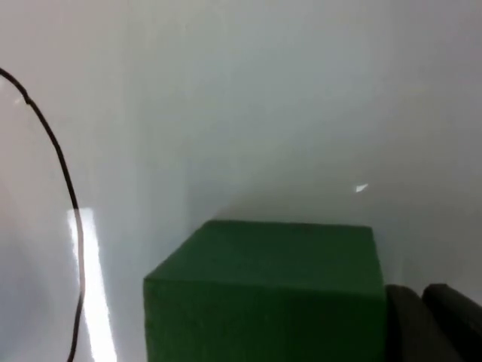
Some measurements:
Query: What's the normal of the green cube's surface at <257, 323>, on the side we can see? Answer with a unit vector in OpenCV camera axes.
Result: (-0.22, 0.04, -0.97)
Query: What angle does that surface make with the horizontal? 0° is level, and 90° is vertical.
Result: 6 degrees
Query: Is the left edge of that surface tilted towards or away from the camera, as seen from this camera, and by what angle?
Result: away from the camera by 11 degrees
